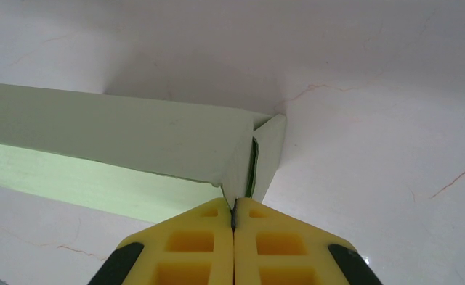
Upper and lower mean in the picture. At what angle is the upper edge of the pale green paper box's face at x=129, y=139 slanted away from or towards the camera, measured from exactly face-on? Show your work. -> Normal (right, down, forward): [-0.06, -0.79, -0.60]
Result: Away by 56 degrees
